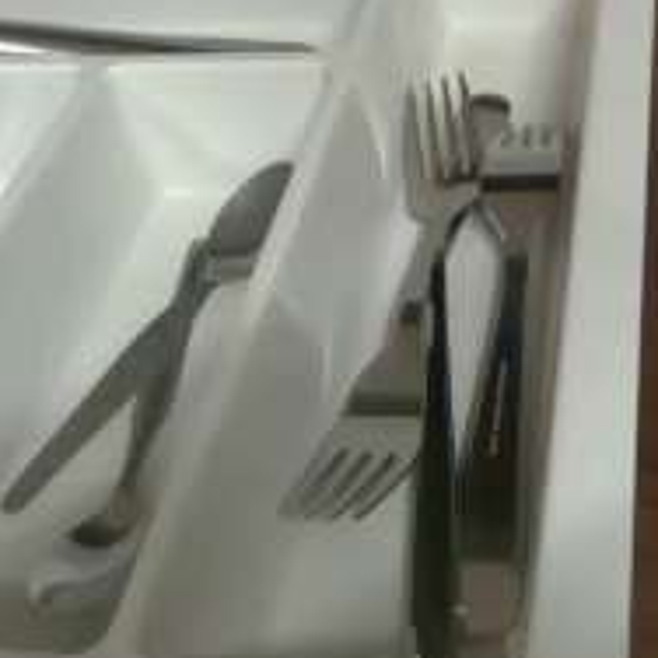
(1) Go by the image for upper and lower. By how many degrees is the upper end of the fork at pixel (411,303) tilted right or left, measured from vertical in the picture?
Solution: Right by 13 degrees.
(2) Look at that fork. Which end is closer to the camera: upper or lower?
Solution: Lower.
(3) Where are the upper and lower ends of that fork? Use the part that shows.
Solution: (465,79) and (356,534)
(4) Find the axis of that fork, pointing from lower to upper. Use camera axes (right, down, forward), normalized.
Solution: [0.21, -0.71, 0.67]
